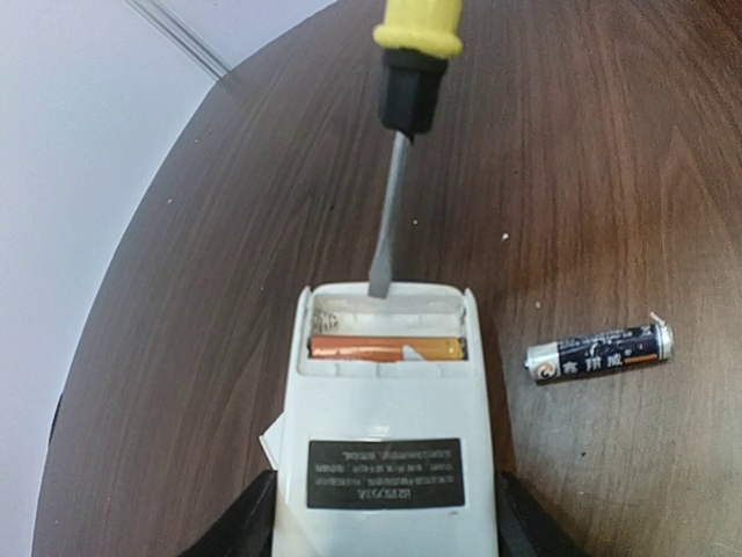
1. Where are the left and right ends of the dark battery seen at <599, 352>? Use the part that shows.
<525, 364> and <672, 338>
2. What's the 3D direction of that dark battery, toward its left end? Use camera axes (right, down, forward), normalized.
(-0.83, 0.21, 0.52)
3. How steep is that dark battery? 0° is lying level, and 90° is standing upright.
0 degrees
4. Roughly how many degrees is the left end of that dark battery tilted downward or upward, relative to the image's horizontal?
Downward by 10 degrees
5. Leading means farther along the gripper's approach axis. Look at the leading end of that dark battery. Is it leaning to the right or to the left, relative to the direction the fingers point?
To the left
